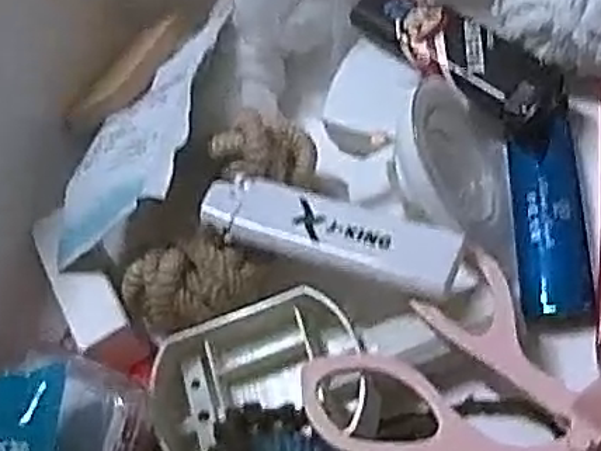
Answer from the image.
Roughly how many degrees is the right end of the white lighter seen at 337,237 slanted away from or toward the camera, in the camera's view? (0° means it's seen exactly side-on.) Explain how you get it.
Ends: right 472,274; left 203,196
Axis, left to right (right, down, forward): [0.90, 0.27, -0.35]
Result: toward by 19°

